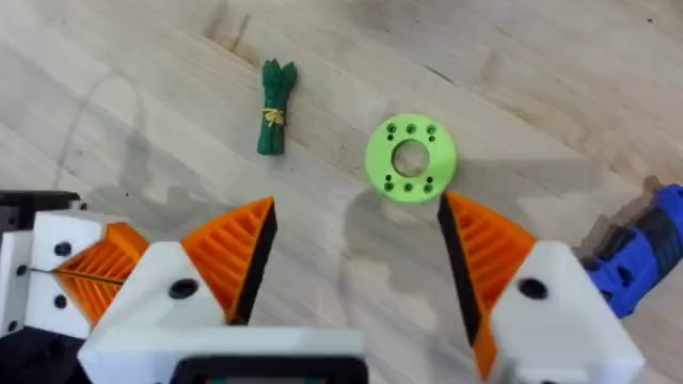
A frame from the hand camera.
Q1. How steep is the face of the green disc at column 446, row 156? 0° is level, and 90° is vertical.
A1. 0 deg

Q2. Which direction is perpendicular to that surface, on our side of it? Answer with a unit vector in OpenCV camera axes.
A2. x=-0.20, y=0.04, z=-0.98

